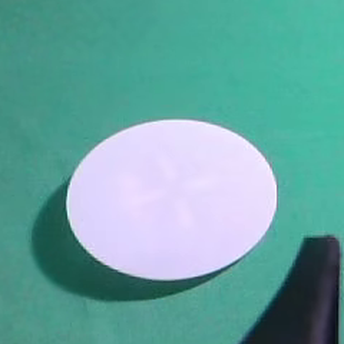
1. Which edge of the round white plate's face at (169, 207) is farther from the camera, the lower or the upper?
upper
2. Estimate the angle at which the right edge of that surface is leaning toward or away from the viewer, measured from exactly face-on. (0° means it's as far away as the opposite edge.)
toward by 4°
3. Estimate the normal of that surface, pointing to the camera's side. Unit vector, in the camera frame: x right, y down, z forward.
[-0.05, -0.66, -0.75]
